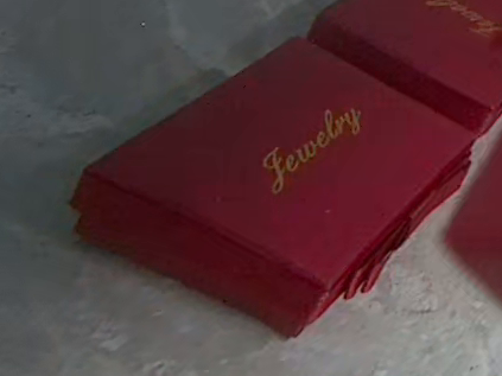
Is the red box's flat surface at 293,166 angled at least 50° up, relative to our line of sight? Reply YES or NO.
NO
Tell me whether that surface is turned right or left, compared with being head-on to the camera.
right
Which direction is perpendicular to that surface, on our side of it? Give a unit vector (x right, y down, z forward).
[0.18, -0.61, -0.77]
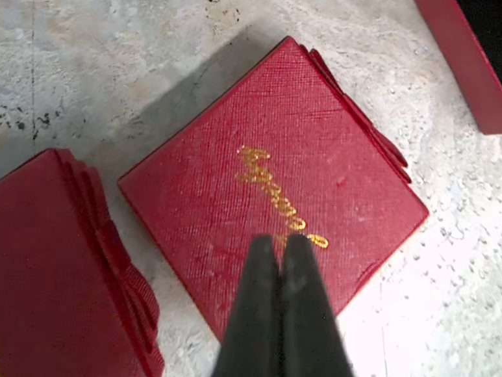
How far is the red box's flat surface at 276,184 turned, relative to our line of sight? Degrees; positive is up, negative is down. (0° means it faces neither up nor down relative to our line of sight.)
-4
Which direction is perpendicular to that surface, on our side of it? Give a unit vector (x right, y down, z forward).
[0.05, 0.07, -1.00]
